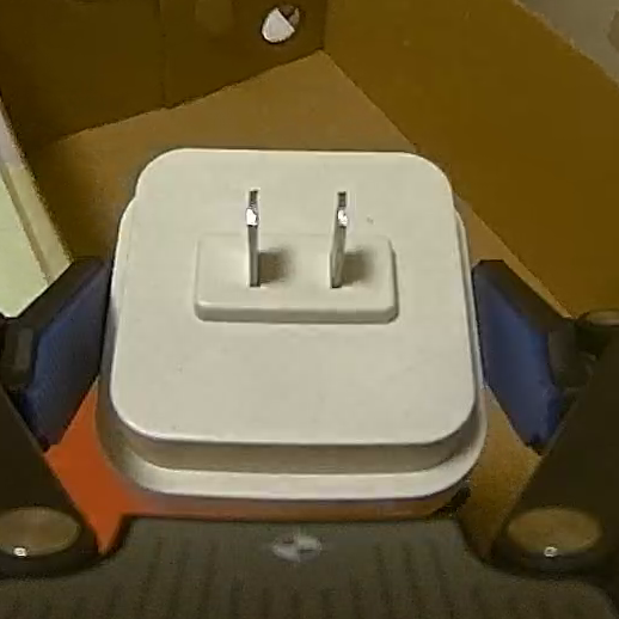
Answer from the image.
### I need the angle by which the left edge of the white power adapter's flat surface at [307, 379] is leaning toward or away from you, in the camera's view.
Toward me by 1 deg

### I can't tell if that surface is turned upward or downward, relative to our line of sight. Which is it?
Upward

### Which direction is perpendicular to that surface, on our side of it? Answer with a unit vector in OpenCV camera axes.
(0.02, -0.56, -0.83)

